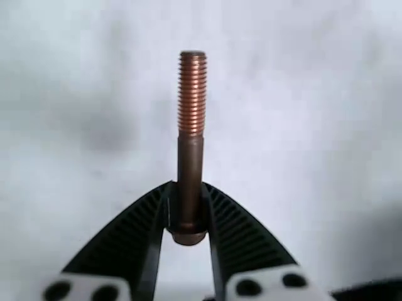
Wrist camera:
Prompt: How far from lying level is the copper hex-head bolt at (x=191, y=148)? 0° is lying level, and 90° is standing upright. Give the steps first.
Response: Ends: upper (x=193, y=51); lower (x=188, y=244)
Axis, lower to upper (right, down, forward): [0.03, -0.94, -0.34]
Up: [0.04, 0.54, -0.84]
Result: 12 deg

